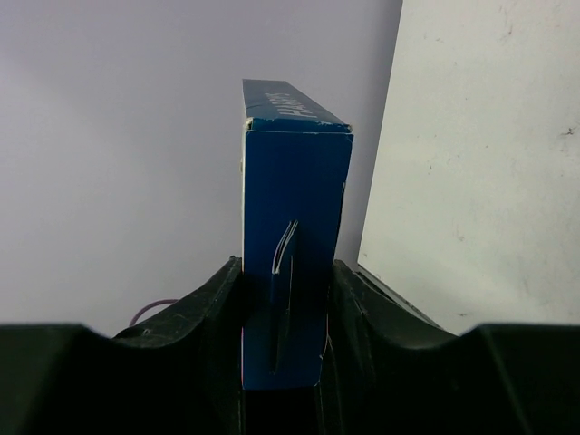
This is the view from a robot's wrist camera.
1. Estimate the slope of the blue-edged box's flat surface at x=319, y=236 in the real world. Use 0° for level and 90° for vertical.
83°
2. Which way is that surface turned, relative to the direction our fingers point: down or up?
Up
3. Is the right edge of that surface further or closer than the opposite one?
Further
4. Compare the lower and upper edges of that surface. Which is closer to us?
Upper
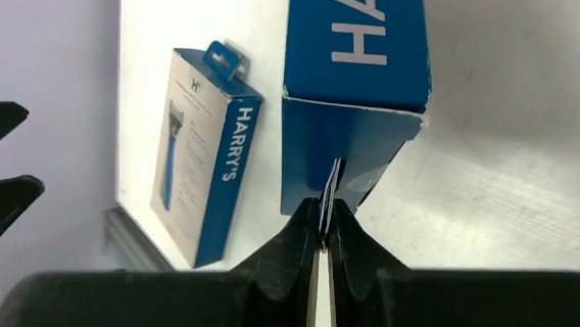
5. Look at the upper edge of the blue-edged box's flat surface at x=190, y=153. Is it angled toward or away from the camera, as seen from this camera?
Toward
